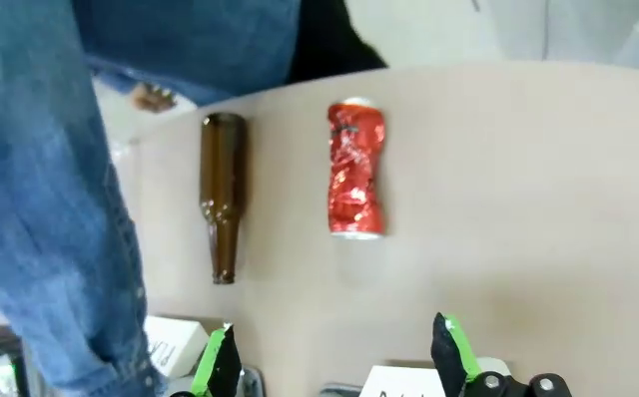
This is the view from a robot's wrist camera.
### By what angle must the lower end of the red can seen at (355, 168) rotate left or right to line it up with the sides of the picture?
0 degrees

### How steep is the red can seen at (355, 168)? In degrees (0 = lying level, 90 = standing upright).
5 degrees

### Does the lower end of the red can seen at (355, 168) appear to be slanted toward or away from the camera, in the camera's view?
Toward the camera

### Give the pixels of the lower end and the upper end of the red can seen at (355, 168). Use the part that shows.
(355, 239) and (354, 98)

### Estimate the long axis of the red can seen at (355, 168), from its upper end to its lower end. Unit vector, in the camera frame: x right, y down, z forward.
[-0.02, 0.98, -0.22]

